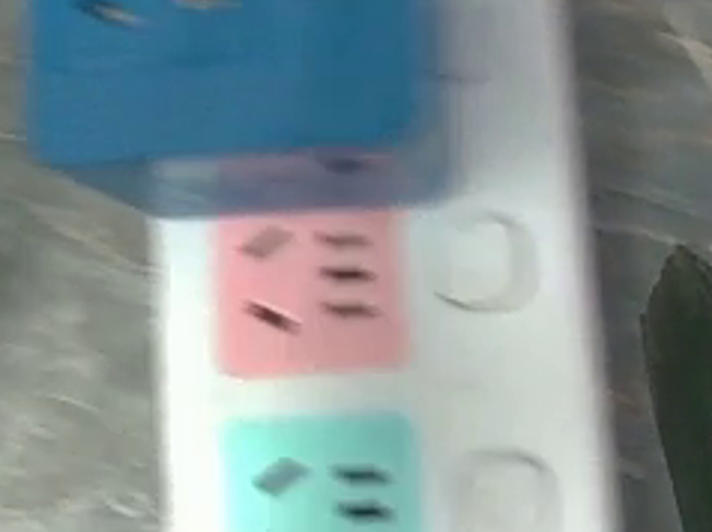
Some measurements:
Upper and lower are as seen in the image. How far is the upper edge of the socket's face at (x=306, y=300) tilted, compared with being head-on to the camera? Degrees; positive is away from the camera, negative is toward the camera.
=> 4
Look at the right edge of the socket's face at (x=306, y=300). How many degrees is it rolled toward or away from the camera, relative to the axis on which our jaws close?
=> 9 degrees toward the camera.
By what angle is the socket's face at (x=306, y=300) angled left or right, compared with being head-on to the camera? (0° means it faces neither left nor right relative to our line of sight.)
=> 9 degrees left.
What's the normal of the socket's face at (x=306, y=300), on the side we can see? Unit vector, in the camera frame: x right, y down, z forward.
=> x=-0.11, y=-0.09, z=-0.99
